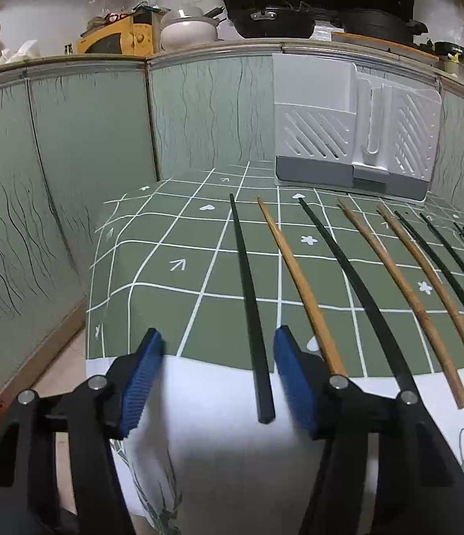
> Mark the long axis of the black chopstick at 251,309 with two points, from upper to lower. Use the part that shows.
231,193 and 267,424
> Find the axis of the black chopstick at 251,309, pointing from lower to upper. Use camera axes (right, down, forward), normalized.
(-0.06, -0.61, 0.79)
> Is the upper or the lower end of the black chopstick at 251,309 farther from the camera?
Upper.
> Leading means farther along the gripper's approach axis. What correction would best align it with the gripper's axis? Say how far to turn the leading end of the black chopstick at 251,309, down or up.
Turn it 23 degrees down.
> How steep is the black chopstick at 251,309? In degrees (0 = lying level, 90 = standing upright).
0 degrees.
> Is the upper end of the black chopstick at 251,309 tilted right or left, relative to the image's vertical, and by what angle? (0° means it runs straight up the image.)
9 degrees left.
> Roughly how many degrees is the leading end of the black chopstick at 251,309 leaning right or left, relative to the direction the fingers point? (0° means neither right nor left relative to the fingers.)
1 degree left.
